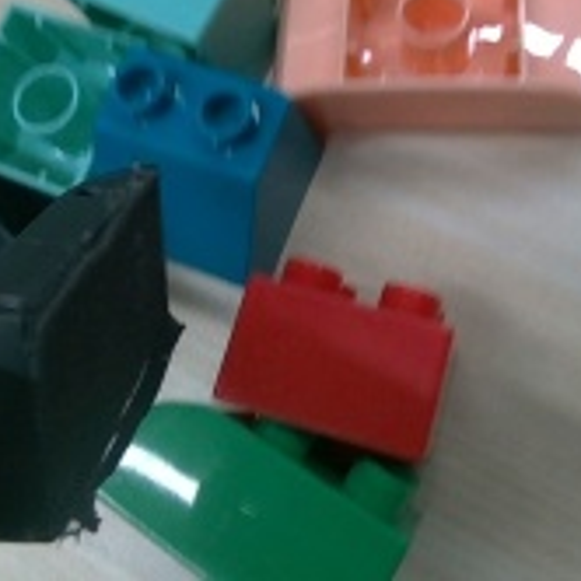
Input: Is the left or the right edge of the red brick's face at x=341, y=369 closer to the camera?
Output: Right.
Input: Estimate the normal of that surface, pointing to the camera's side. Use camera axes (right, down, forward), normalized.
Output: x=-0.22, y=-0.14, z=-0.96
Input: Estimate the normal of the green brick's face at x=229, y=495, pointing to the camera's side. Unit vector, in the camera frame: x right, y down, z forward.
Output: x=-0.22, y=-0.16, z=-0.96
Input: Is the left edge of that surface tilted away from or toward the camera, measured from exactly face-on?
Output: Away.
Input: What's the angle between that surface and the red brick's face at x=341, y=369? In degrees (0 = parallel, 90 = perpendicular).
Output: 1°.
